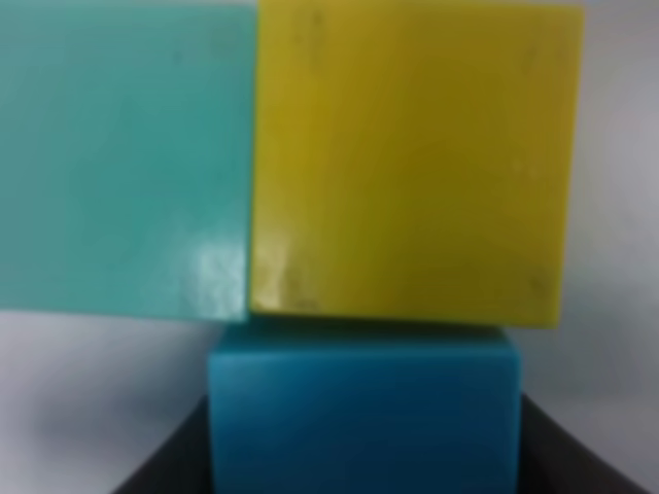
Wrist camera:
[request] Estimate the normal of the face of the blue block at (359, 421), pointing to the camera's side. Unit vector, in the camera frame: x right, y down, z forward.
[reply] [-0.02, 0.14, -0.99]
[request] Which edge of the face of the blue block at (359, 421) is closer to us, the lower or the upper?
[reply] The upper edge
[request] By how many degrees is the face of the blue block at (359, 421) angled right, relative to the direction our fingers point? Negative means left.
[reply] -1
